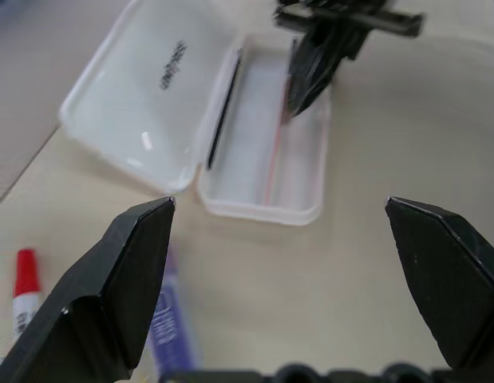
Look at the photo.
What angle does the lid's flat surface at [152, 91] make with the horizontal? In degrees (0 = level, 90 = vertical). 47°
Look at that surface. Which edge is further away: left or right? Right
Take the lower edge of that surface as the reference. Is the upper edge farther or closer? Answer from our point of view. Farther
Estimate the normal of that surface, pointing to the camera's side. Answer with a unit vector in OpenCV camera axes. [0.70, -0.25, -0.67]
